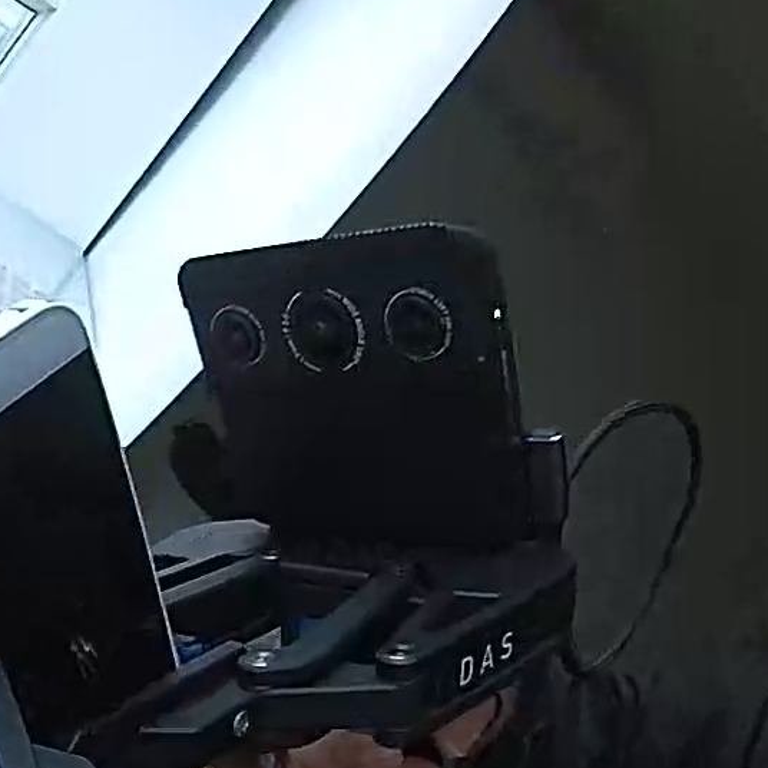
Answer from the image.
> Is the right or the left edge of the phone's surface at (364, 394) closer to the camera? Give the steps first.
Normal (right, down, forward): x=-0.32, y=0.34, z=-0.89
Result: Right
